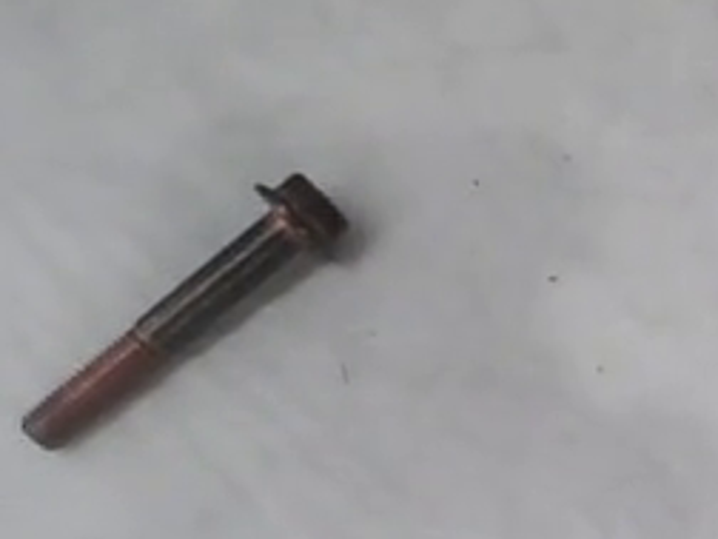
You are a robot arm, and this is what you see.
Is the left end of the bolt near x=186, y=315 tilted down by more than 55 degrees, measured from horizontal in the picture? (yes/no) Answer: No.
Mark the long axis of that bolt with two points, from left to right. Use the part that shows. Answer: x=35, y=441 and x=327, y=198
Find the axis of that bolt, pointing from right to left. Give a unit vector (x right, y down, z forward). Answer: (-0.73, 0.68, -0.05)
